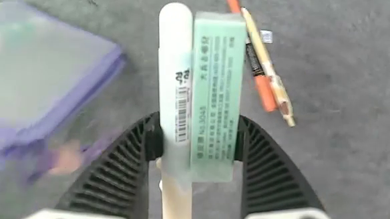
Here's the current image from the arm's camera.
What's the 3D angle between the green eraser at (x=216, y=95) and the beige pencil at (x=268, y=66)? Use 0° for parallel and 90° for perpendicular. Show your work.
Ends: upper (x=220, y=12); lower (x=212, y=182)
Axis, lower to upper (right, down, forward): x=0.01, y=-0.89, z=-0.45
Other ends: upper (x=242, y=7); lower (x=294, y=125)
Other axis, lower to upper: x=-0.37, y=-0.93, z=0.04
Result: 36 degrees.
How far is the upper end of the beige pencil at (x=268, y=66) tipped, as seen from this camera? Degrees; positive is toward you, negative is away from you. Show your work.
Ends: upper (x=242, y=7); lower (x=294, y=125)
Axis, lower to upper (right, down, forward): x=-0.37, y=-0.93, z=0.04
Result: -5
